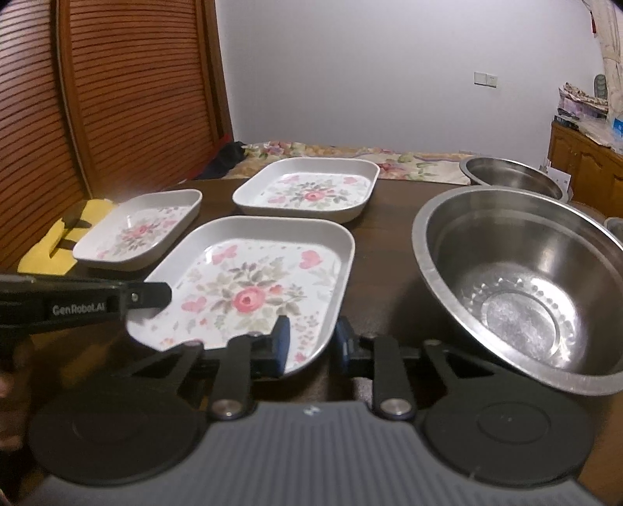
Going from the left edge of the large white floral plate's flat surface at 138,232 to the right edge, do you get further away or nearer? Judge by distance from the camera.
nearer
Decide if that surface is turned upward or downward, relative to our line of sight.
up
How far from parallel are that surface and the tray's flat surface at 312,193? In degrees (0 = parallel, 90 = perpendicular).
1°
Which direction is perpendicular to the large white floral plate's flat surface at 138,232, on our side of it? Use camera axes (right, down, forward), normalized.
x=-0.09, y=-0.80, z=-0.60
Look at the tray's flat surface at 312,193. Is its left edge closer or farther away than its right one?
farther away
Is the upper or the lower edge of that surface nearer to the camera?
lower
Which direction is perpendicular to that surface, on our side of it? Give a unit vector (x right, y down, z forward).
x=-0.09, y=-0.80, z=-0.59
